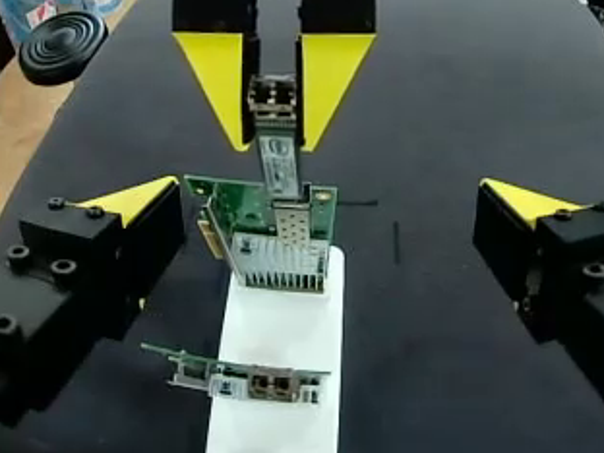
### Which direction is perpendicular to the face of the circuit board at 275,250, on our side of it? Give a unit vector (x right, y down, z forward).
[-0.07, 0.90, -0.42]

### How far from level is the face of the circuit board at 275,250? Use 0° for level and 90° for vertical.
90 degrees.

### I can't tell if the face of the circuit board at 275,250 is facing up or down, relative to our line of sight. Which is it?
Down.

